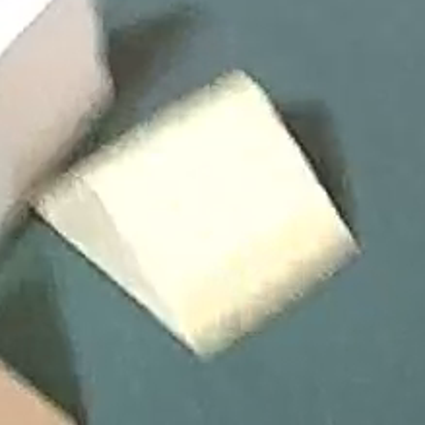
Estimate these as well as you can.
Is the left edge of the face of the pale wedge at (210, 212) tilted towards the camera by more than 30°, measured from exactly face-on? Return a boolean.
false

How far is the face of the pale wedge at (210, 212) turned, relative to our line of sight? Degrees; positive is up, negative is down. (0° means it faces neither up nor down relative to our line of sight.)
8

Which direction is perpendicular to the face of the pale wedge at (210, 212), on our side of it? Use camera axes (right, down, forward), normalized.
(0.37, -0.13, -0.92)

